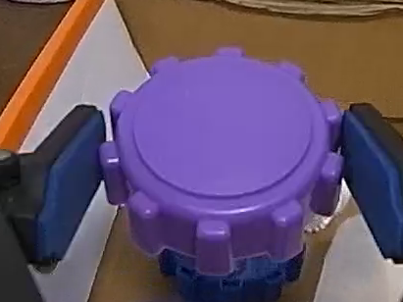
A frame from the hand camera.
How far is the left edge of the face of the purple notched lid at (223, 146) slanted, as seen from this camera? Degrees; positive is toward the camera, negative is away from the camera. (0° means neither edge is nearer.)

-4

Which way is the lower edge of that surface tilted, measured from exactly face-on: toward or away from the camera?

Toward.

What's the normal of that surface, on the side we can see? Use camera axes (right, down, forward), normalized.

x=-0.07, y=-0.61, z=-0.79

